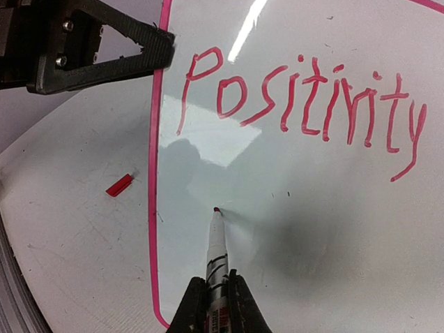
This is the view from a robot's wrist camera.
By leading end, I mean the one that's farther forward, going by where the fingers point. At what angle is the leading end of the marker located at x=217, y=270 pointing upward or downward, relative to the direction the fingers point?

7° downward

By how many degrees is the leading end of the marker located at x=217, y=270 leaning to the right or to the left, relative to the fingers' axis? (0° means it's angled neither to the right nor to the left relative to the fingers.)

0°

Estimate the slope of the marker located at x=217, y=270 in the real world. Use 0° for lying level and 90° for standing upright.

29°

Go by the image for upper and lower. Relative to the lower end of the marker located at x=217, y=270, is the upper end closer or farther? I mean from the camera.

farther

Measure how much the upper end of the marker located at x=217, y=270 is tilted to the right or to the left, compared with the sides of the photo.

1° to the left

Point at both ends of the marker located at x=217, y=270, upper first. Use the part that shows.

x=216, y=207 and x=218, y=332

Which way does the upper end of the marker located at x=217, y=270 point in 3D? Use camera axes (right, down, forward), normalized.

(-0.03, -0.34, 0.94)

